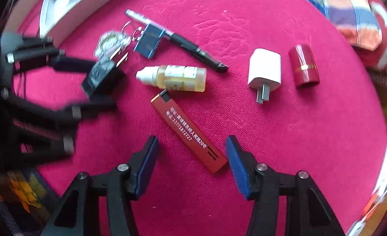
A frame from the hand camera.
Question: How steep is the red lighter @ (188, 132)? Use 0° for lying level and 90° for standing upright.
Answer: 4°

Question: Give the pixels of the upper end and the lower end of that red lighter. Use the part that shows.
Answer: (157, 94) and (220, 168)

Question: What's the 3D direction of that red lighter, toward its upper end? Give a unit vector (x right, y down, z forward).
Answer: (-0.65, -0.76, 0.02)

